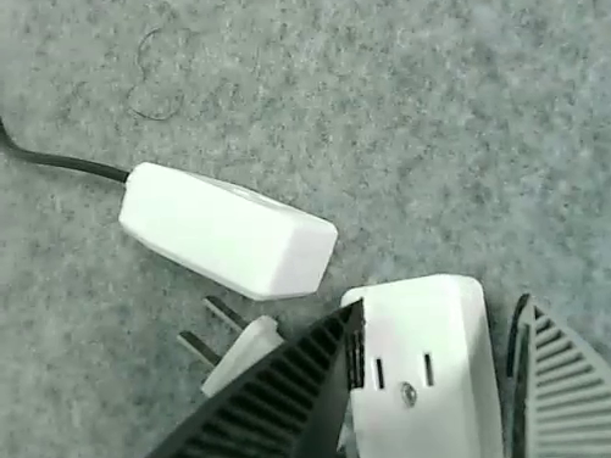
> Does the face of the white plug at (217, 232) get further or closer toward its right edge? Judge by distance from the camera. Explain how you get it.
Normal (right, down, forward): x=-0.48, y=-0.10, z=-0.87
Result: closer
